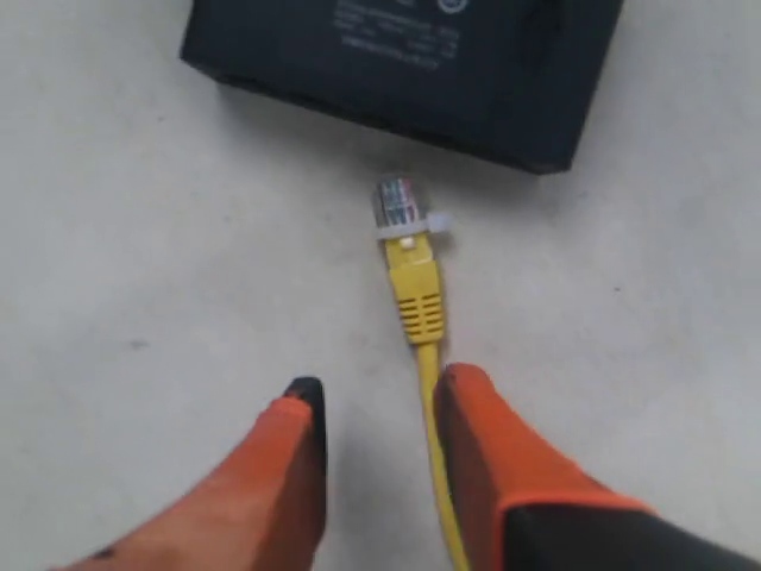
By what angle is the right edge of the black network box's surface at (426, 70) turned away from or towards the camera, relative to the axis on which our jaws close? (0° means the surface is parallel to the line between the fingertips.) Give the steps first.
Normal (right, down, forward): (-0.02, 0.15, -0.99)
Line between the fingertips: (1.00, 0.02, 0.02)
Result: 3° towards
